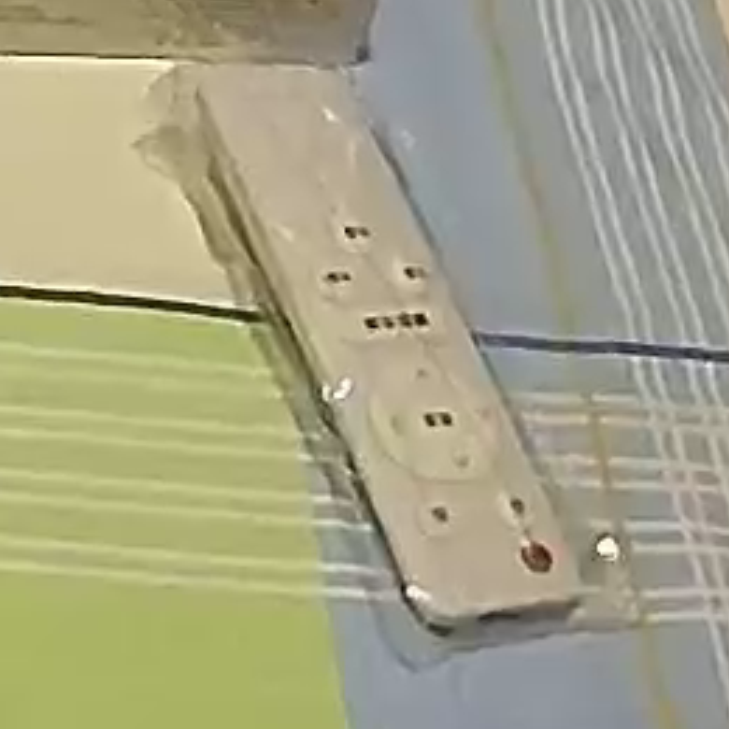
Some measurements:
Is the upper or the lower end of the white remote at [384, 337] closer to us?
the lower end
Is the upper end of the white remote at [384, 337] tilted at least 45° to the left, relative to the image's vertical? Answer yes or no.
no
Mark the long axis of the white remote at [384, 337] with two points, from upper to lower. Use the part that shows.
[244, 45] and [516, 632]
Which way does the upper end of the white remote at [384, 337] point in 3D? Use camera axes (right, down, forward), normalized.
(-0.36, -0.79, 0.49)
